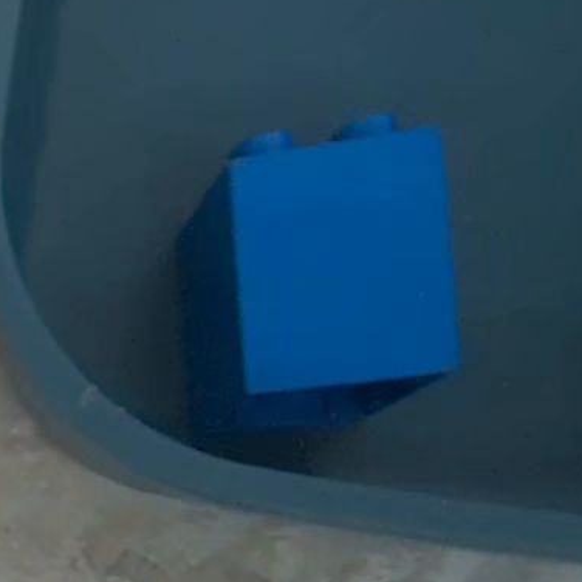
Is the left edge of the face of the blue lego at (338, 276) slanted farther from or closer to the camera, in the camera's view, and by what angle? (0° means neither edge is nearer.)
closer by 20°
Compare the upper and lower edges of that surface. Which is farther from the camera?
upper
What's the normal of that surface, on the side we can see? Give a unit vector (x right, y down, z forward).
[0.29, -0.29, -0.91]
